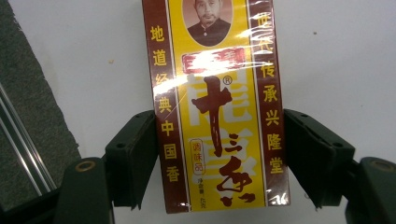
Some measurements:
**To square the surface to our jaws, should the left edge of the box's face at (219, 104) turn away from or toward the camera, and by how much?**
Turn it toward the camera by 3 degrees

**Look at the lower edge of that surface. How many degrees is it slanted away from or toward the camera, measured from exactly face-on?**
0 degrees

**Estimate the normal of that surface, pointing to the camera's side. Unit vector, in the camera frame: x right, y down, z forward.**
(-0.05, 0.05, -1.00)

